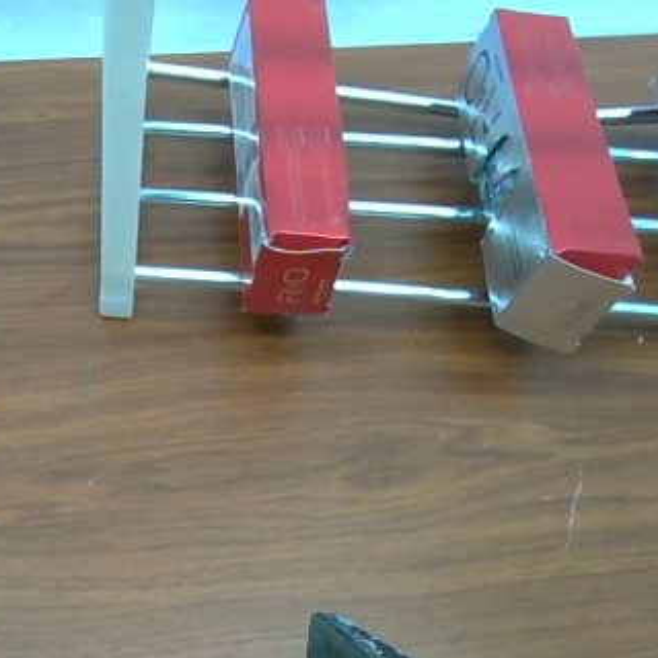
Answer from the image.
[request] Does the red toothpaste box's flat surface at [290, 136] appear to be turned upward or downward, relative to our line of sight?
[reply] Up.
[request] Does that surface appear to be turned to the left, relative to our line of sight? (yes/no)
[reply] No.
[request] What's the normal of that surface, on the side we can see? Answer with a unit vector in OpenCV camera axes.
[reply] (0.20, -0.65, -0.74)
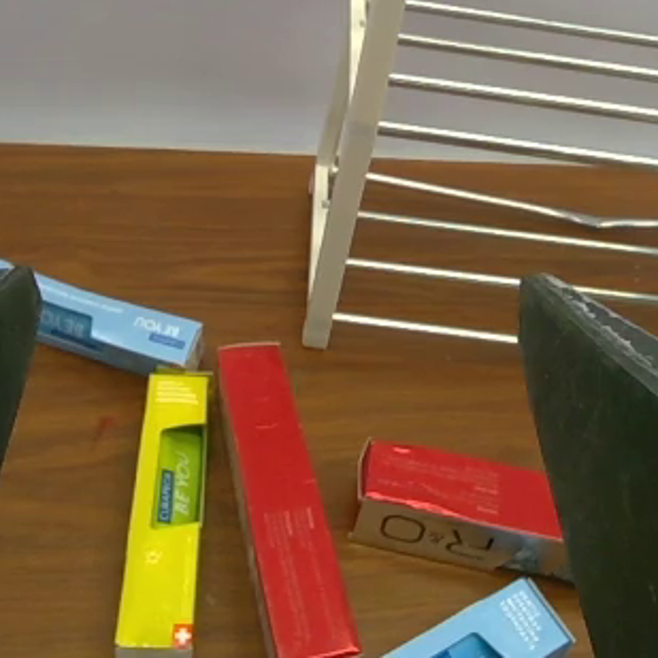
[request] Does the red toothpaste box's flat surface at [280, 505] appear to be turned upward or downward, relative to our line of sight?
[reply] Up.
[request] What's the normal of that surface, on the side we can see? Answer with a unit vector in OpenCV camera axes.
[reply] (0.11, -0.65, -0.75)
